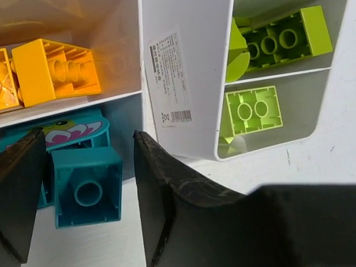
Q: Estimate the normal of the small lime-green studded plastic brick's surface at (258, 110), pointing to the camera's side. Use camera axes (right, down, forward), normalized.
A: (0.49, 0.05, -0.87)
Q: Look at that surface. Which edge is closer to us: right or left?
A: the left edge
